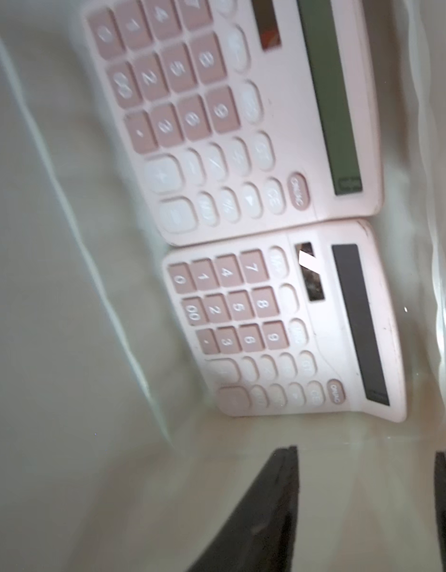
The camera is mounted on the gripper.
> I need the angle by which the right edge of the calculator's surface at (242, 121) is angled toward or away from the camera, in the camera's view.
toward by 31 degrees
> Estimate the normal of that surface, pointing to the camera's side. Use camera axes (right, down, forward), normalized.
(-0.55, 0.32, -0.77)
